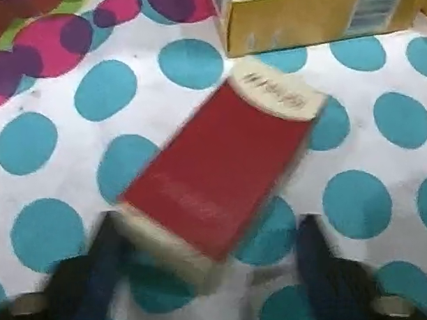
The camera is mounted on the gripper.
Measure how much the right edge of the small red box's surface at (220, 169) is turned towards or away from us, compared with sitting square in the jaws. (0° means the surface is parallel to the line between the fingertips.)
7° away
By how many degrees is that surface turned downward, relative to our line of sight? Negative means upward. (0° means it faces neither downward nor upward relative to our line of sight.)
-26
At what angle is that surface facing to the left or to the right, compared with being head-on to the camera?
10° right
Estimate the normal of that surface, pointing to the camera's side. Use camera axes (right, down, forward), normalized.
[0.15, -0.46, -0.88]
